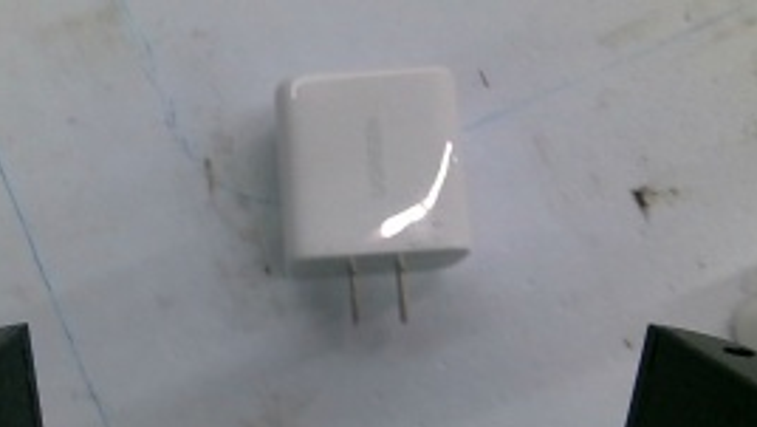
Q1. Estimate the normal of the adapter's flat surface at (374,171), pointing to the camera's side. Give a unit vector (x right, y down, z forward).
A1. [0.12, -0.29, -0.95]

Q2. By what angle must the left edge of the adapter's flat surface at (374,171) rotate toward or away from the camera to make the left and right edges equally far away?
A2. turn it 7° away from the camera

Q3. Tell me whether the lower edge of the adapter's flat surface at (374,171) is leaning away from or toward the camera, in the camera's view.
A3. toward

